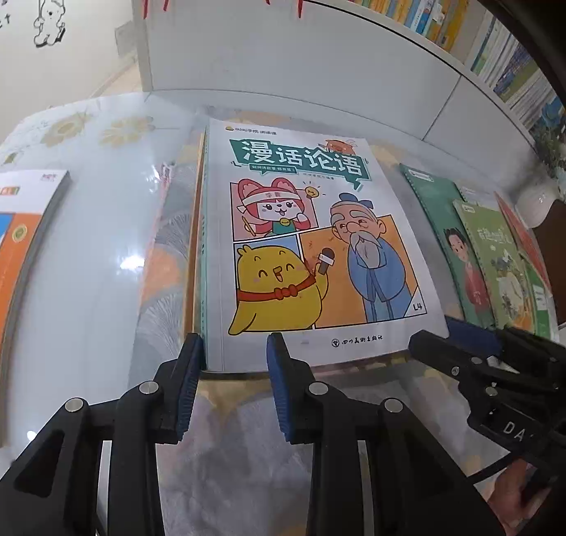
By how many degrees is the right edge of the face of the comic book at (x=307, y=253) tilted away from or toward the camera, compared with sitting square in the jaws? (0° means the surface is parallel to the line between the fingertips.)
away by 3°

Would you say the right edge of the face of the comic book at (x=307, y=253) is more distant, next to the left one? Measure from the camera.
yes

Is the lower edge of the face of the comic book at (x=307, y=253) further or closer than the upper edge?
closer

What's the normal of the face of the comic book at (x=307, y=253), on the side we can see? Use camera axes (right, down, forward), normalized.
x=0.24, y=-0.45, z=-0.86

